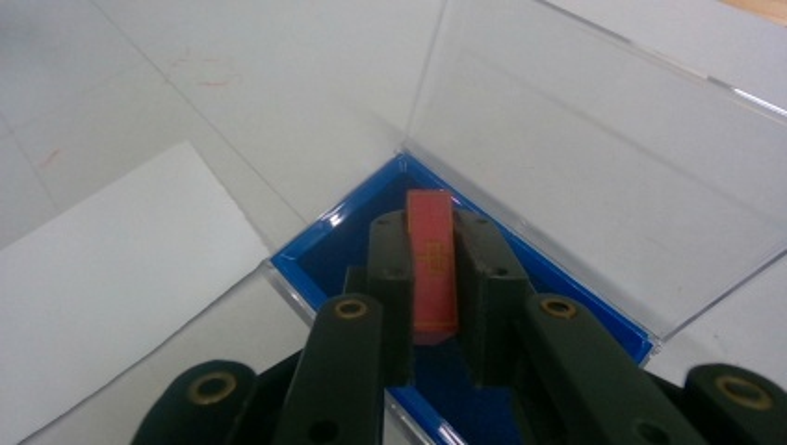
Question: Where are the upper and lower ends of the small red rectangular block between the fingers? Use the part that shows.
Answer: <430, 190> and <439, 343>

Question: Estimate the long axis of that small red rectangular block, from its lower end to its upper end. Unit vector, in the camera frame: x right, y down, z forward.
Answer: x=-0.01, y=-0.91, z=0.42

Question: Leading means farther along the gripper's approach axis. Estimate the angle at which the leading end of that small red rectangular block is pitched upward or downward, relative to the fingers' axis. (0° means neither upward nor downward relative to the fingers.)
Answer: Up by 47°.

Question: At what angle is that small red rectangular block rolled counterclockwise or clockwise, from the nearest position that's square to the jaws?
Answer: CCW by 1°.

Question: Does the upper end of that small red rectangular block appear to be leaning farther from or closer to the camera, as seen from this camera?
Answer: Farther.

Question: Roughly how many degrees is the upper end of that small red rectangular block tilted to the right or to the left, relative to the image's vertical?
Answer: Left by 3°.

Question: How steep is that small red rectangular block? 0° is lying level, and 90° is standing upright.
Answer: 5°.

